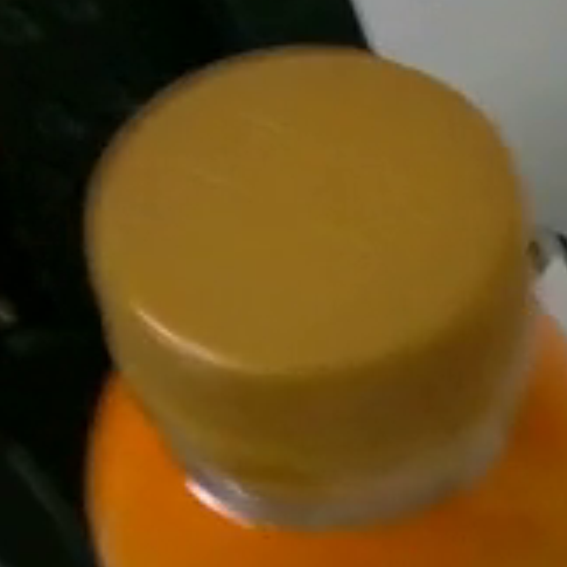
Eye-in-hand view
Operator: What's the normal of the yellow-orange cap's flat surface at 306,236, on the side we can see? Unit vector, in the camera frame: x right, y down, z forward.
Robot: x=-0.21, y=-0.60, z=-0.77
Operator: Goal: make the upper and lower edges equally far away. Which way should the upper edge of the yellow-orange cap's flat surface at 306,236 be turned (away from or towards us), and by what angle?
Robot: Turn it towards us by 39°.
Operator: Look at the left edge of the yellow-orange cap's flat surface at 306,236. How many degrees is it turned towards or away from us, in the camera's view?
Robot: Away by 15°.
